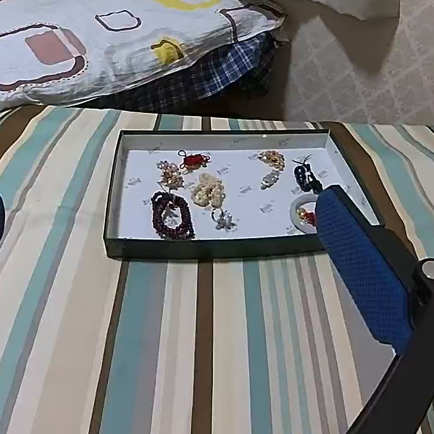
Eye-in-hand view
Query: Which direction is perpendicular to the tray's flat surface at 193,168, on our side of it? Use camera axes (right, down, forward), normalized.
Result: x=0.11, y=-0.67, z=-0.73
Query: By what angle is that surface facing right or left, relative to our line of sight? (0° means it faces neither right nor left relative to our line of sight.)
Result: 6° right.
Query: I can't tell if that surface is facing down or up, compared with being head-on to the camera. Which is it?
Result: Up.
